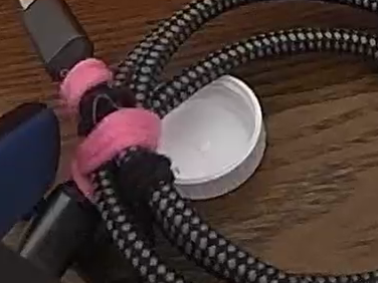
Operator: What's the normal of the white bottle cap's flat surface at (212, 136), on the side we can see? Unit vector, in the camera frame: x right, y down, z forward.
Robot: [-0.14, -0.51, -0.85]
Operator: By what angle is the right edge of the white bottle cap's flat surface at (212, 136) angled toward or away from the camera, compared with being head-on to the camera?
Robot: 7° toward
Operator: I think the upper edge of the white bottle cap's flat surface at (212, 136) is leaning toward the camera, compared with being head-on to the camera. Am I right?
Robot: No
